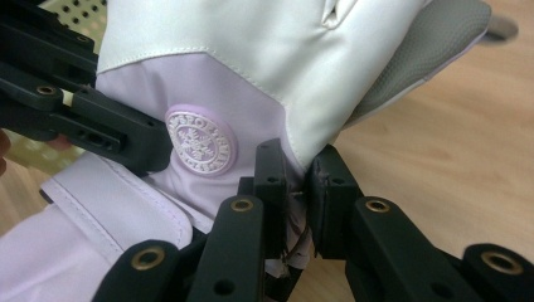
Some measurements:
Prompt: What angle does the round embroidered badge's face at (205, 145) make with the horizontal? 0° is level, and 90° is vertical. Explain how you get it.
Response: Normal (right, down, forward): [-0.03, 0.43, -0.90]
Up: [-0.18, -0.53, -0.83]
Result: 58°.

